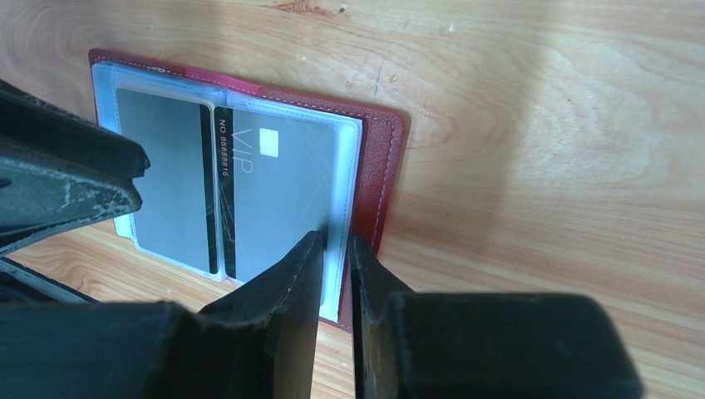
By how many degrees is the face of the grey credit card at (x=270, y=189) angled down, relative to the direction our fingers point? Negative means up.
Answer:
-30
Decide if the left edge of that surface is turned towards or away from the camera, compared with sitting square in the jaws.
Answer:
Away from the camera
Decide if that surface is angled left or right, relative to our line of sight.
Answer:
Left
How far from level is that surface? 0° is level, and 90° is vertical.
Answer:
3°
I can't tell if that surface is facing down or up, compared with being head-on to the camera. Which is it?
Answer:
Down
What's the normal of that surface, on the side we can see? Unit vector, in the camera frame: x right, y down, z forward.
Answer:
[-0.32, 0.34, -0.89]
